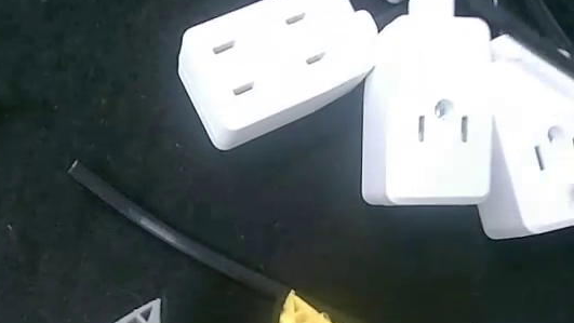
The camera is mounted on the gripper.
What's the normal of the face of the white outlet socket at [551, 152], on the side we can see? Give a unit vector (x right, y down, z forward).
x=0.20, y=-0.25, z=-0.95
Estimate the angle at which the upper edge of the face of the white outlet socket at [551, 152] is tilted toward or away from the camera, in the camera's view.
away from the camera by 17 degrees
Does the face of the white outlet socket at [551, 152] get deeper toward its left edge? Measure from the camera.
nope
